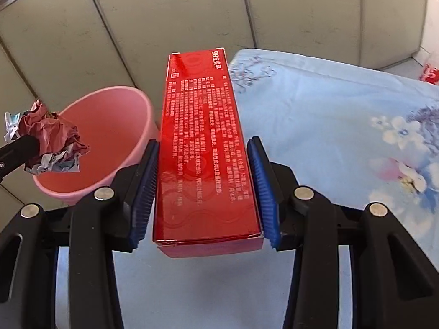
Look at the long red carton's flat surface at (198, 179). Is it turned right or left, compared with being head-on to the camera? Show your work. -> Normal (right, down, forward): x=-0.10, y=-0.55, z=-0.83
Result: left
